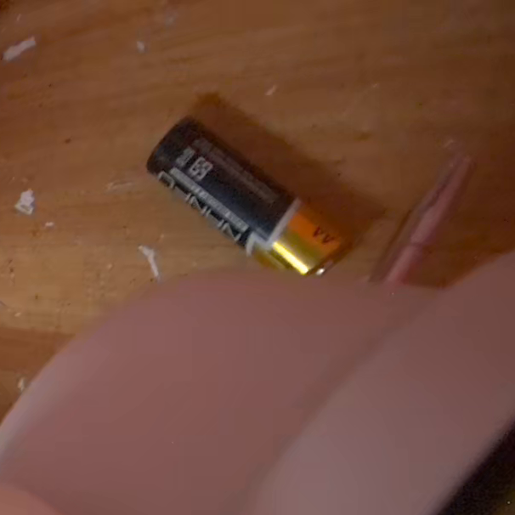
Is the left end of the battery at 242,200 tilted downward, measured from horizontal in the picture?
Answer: no
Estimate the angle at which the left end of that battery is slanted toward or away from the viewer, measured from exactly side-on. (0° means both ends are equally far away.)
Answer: away by 12 degrees
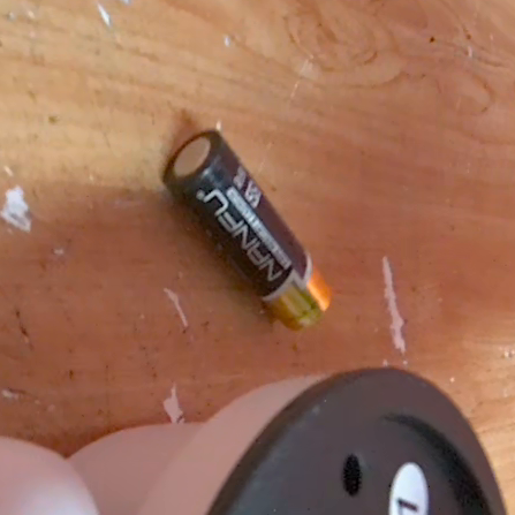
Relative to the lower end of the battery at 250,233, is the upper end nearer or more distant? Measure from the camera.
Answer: nearer
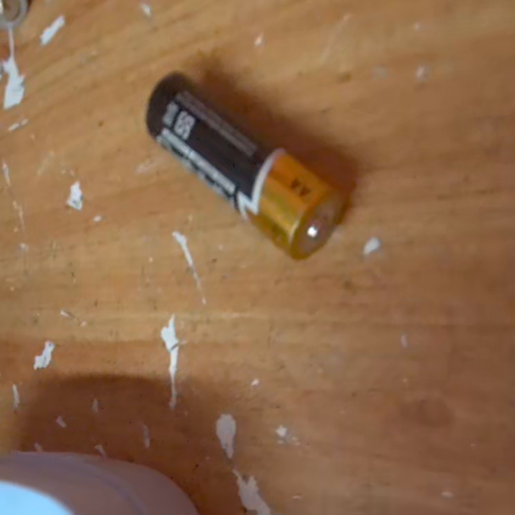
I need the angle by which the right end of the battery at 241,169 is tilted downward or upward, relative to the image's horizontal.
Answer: down by 38 degrees
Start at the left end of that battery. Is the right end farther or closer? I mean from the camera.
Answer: closer
